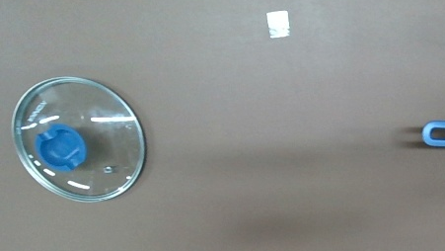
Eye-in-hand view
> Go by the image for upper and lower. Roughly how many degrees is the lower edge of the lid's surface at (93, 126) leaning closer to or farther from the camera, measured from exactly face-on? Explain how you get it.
Normal (right, down, forward): (-0.19, 0.13, -0.97)
Result: farther by 10 degrees
